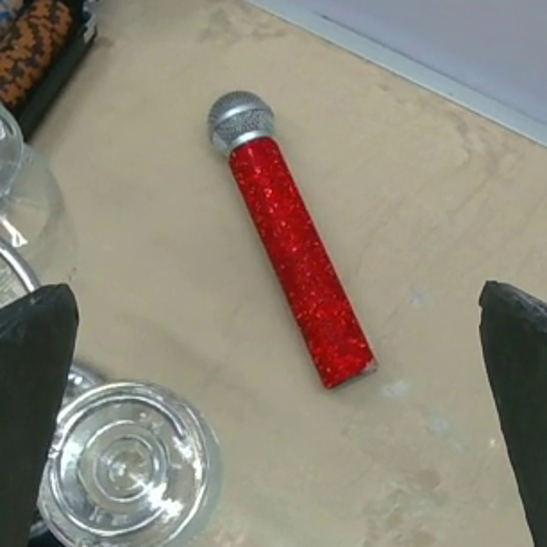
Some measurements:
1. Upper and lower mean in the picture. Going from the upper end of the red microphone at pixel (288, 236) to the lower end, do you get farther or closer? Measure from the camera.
Closer.
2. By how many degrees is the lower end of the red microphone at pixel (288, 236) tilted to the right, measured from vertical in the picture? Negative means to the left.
23
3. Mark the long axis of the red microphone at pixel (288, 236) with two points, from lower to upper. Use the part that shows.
(350, 379) and (227, 94)
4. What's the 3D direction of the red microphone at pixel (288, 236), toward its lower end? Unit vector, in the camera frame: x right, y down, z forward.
[0.37, 0.89, -0.24]
